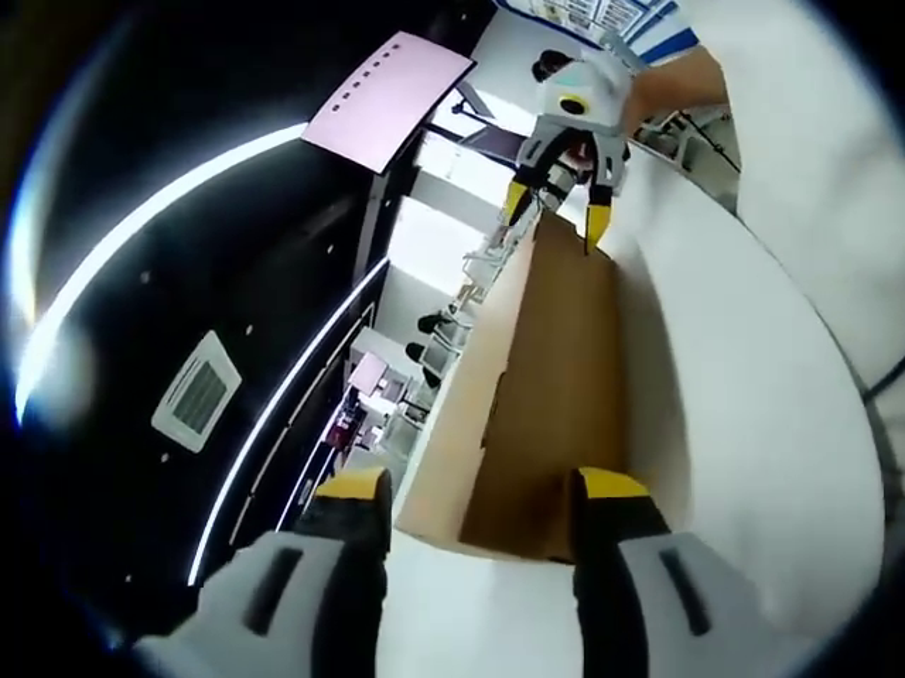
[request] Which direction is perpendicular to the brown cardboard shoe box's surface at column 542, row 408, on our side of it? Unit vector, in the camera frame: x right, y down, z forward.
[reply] (0.40, -0.49, -0.77)
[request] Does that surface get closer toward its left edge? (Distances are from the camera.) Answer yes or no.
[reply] yes
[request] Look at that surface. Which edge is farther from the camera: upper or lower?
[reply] upper
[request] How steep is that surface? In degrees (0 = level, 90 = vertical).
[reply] 85°
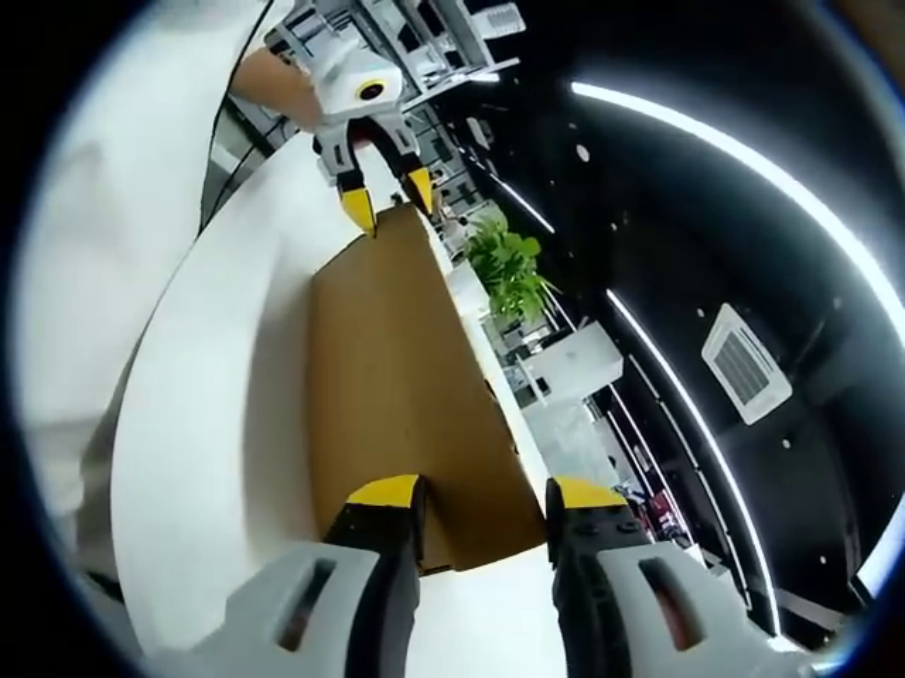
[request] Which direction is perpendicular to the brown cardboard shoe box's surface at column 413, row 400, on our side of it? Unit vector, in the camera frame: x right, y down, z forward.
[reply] (-0.49, -0.46, -0.74)
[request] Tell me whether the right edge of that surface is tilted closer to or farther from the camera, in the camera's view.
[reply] closer
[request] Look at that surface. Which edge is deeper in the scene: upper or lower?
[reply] upper
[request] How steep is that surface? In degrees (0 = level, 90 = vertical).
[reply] 87°
